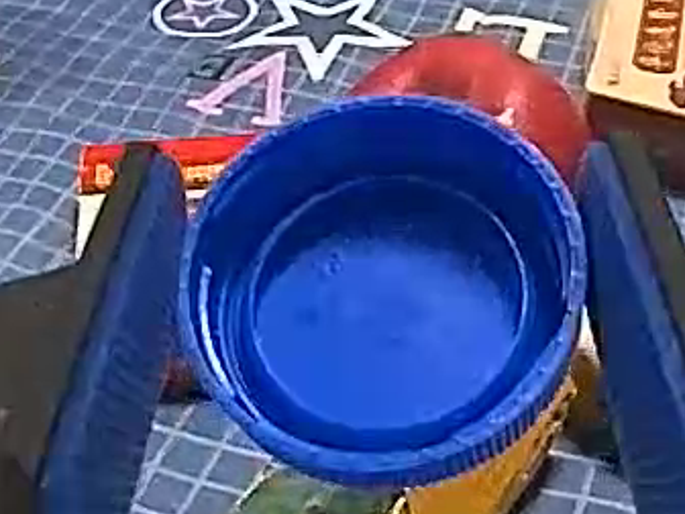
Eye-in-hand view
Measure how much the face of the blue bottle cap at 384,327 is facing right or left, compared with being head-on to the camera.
6° left
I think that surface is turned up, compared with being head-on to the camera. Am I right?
Yes
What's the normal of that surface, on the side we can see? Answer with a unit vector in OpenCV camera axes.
(-0.13, -0.36, -0.92)
